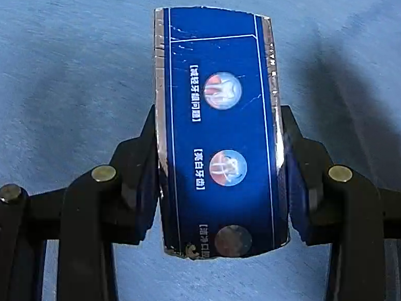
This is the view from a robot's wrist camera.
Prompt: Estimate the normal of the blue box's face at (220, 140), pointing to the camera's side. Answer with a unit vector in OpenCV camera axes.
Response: x=-0.07, y=-0.01, z=-1.00

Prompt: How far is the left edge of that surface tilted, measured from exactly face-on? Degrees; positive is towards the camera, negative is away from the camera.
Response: -1

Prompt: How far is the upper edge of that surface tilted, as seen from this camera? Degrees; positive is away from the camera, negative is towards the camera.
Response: 2

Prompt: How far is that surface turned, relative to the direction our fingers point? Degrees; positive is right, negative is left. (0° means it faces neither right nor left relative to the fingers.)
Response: -2

